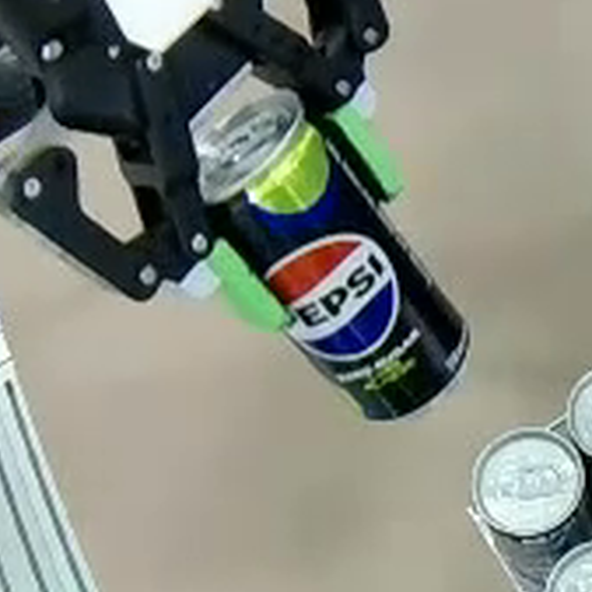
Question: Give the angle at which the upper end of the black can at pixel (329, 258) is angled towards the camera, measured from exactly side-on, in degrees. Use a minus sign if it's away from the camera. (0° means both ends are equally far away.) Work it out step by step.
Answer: Ends: upper (232, 111); lower (429, 402)
Axis, lower to upper (right, down, forward): [-0.52, -0.71, -0.48]
Result: 29

